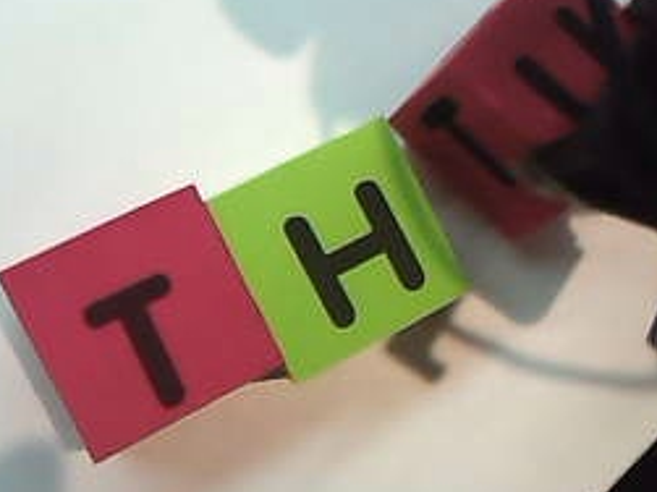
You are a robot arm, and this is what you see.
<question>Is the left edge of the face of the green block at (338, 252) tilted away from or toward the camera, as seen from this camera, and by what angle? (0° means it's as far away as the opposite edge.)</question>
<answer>5 degrees toward the camera</answer>
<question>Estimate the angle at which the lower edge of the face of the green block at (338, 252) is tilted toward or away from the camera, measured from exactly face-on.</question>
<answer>2 degrees toward the camera</answer>
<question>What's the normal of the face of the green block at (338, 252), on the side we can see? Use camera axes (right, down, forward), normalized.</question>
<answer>[0.08, -0.05, -1.00]</answer>
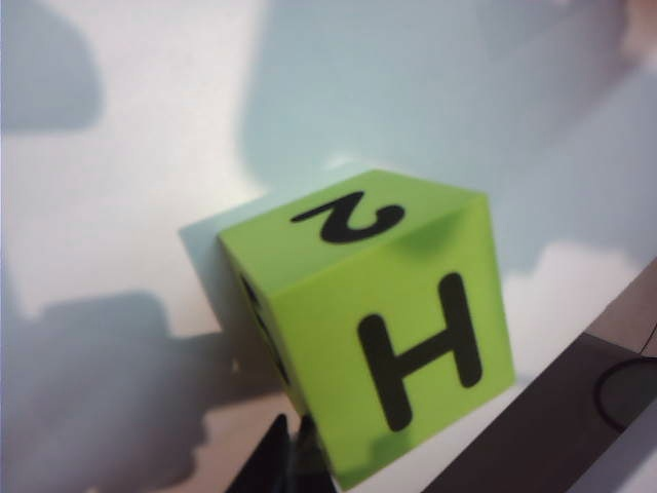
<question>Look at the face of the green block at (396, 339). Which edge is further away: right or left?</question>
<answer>The right edge</answer>
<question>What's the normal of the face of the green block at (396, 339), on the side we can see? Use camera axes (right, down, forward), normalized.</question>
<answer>[0.37, 0.25, -0.89]</answer>
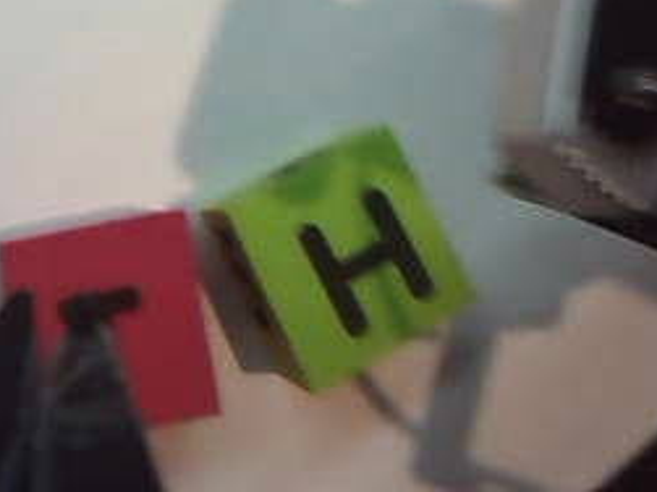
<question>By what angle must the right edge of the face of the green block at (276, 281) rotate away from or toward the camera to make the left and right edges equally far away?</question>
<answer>Turn it 11 degrees toward the camera</answer>
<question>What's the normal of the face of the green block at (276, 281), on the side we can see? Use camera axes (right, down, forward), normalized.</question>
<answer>[0.24, 0.03, -0.97]</answer>
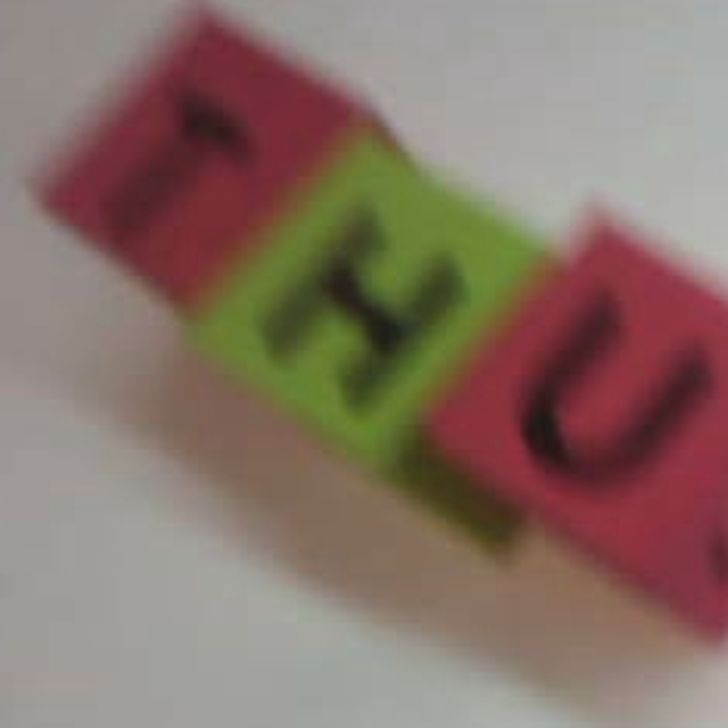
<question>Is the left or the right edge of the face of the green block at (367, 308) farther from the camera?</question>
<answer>The left edge</answer>
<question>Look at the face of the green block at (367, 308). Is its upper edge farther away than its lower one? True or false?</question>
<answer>True</answer>
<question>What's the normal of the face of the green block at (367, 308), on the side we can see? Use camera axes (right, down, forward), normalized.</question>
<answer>[-0.48, -0.49, -0.72]</answer>
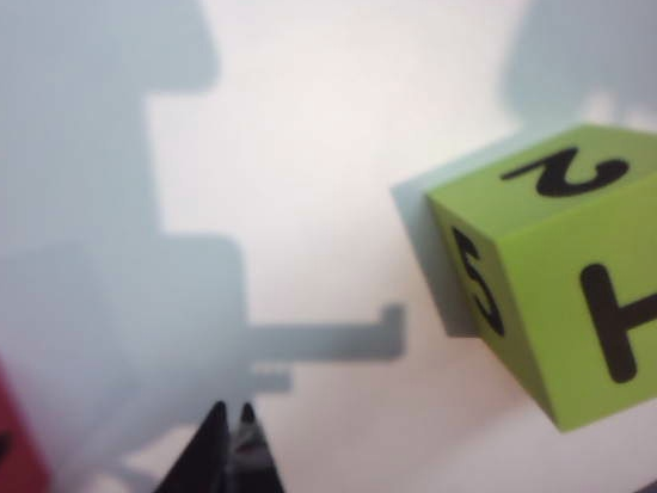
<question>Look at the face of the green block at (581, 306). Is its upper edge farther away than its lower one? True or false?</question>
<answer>False</answer>
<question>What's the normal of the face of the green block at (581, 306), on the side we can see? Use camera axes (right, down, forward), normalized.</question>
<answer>[0.09, 0.35, -0.93]</answer>
